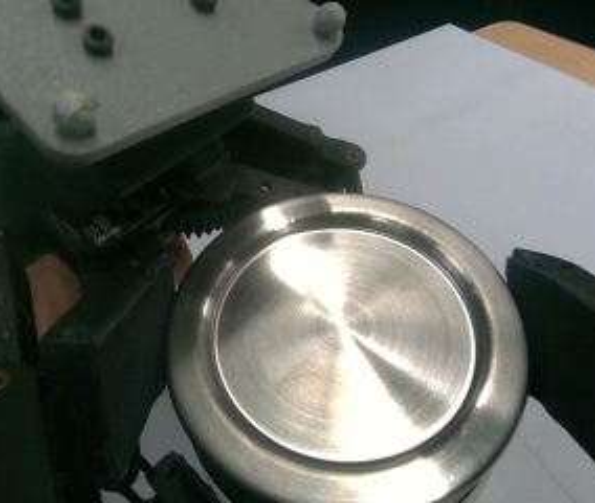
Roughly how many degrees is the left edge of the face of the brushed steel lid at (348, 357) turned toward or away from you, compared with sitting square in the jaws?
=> 2° away from me
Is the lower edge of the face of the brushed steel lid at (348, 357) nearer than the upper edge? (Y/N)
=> Y
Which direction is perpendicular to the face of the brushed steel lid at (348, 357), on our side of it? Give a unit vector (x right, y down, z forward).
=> [-0.03, -0.51, -0.86]
